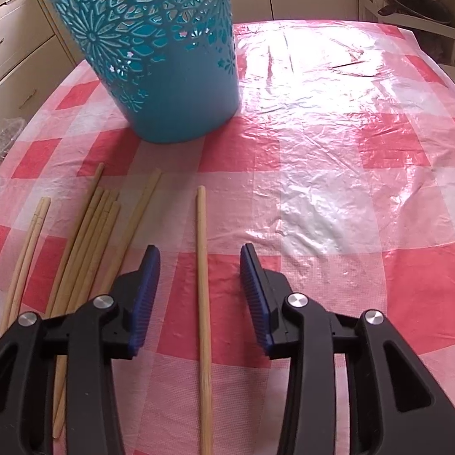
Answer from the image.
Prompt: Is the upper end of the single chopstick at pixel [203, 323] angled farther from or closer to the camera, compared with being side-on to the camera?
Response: Farther

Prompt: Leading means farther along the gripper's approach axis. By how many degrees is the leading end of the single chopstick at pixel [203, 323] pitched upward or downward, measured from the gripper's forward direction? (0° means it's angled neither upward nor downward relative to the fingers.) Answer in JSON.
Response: {"direction": "up", "degrees": 37}

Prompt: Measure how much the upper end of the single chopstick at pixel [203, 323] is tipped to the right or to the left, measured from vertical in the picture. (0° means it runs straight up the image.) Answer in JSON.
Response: {"direction": "left", "degrees": 2}

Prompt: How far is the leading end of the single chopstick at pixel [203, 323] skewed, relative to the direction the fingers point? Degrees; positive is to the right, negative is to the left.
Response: -2

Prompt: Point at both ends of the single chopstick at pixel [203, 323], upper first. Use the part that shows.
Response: [200, 186] and [207, 454]

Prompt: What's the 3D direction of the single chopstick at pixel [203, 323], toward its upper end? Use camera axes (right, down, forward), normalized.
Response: [-0.08, -0.87, 0.50]

